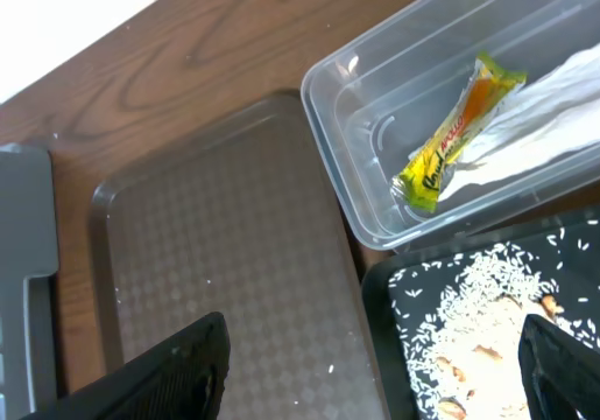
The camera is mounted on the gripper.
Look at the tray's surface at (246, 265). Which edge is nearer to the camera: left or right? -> Right.
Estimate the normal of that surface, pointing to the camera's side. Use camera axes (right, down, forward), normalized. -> (-0.48, -0.12, -0.87)
